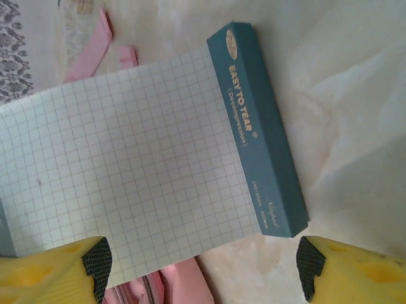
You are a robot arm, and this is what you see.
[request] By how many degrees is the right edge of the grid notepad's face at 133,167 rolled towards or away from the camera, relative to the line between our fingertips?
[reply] 6° away
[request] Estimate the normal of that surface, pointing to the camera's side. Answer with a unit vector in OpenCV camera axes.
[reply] (0.10, -0.04, -0.99)
